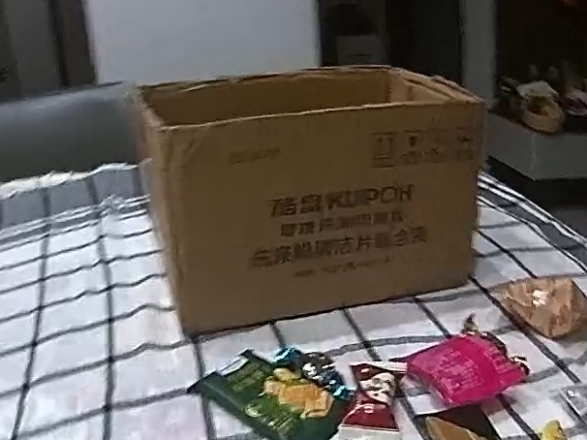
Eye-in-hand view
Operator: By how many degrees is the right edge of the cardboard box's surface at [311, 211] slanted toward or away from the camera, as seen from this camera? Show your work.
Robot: Normal (right, down, forward): x=0.31, y=0.40, z=-0.86
Result: 22° away.
